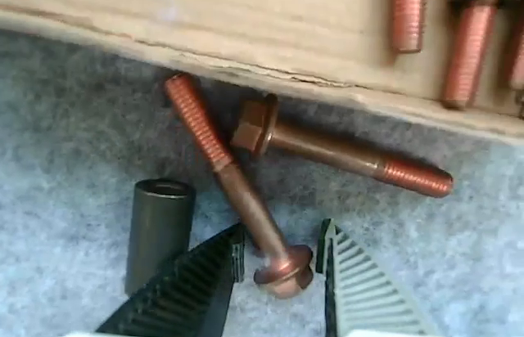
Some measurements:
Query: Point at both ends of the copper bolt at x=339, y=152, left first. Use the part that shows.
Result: x=238, y=119 and x=451, y=189
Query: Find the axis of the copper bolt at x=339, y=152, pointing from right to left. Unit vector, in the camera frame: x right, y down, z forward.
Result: (-0.92, -0.27, -0.28)
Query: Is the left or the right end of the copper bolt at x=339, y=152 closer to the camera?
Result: the left end
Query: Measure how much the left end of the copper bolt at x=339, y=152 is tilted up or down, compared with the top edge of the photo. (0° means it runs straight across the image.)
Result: 18 degrees up
